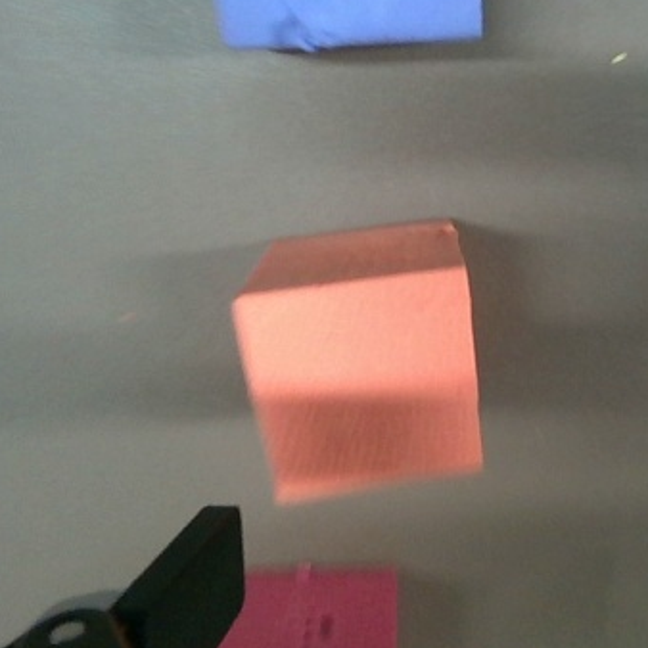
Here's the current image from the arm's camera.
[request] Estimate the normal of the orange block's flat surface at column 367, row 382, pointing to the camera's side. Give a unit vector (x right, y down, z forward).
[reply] x=-0.08, y=0.32, z=-0.94
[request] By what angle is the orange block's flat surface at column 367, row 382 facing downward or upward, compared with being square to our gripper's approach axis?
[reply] downward by 10°
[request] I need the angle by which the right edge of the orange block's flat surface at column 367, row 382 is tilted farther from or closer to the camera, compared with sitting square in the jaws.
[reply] farther from the camera by 9°
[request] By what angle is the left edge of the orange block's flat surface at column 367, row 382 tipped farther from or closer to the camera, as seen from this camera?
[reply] farther from the camera by 1°
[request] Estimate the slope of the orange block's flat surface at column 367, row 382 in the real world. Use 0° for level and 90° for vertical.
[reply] 2°
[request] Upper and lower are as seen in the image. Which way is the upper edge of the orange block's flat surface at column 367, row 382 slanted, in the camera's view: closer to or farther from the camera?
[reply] closer to the camera
